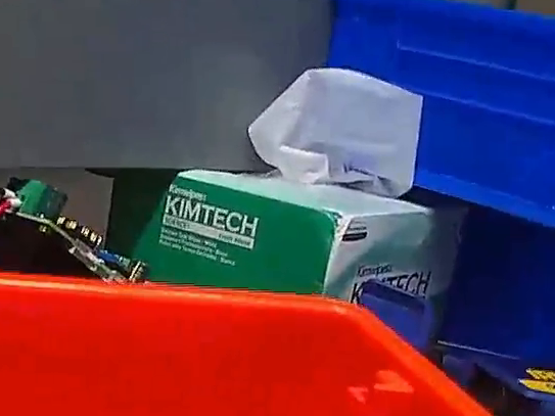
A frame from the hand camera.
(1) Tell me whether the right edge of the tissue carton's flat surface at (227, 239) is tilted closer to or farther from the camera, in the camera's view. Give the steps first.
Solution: Normal (right, down, forward): (-0.51, -0.02, -0.86)
Result: Closer.
